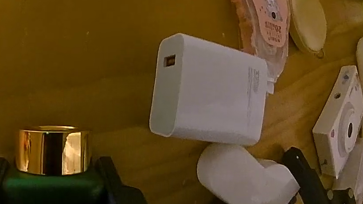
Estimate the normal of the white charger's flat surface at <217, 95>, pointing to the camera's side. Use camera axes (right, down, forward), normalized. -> [0.50, 0.07, -0.86]
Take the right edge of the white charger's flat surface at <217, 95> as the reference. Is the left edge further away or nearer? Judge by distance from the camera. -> Nearer
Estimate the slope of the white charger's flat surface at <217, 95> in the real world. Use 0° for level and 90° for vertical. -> 2 deg
